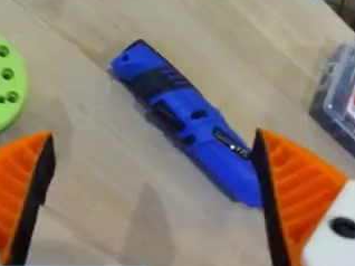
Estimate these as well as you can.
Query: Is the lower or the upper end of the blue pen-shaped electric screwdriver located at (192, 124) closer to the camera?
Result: the upper end
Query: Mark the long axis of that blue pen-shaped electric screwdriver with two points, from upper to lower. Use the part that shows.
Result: (125, 49) and (263, 203)
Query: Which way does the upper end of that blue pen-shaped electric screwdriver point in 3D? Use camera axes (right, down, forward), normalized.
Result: x=-0.66, y=-0.74, z=-0.15
